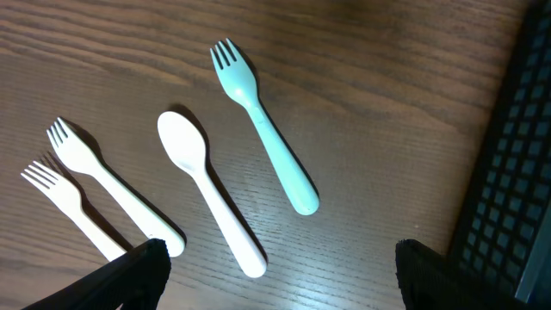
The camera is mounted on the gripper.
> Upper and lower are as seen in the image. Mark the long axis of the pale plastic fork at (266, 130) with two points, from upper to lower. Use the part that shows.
(218, 42) and (312, 213)
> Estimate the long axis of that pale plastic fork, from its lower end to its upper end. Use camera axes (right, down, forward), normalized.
[-0.48, -0.87, -0.09]
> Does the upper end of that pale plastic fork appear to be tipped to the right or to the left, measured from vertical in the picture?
left
